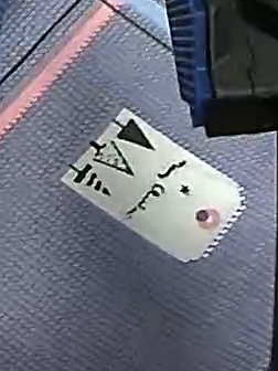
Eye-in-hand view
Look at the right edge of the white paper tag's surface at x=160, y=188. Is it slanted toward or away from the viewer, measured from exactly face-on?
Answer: Away from the viewer
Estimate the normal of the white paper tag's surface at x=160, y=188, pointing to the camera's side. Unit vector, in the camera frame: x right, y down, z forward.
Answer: [0.19, -0.07, -0.98]
